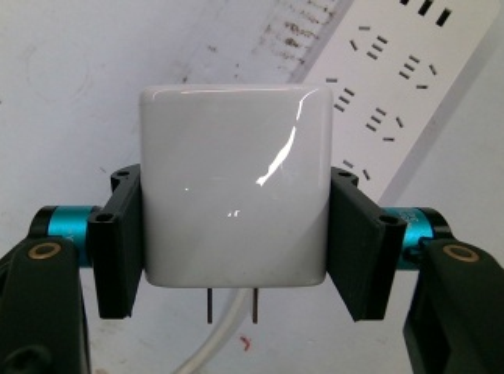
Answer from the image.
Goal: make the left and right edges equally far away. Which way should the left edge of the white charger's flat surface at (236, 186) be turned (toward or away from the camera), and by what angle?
Turn it 5° away from the camera.
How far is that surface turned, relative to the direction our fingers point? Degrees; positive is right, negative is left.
-1
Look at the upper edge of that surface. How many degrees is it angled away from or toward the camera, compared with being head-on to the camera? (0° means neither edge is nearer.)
7° toward the camera.
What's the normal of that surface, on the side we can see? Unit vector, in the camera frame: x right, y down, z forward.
x=0.14, y=0.12, z=-0.98
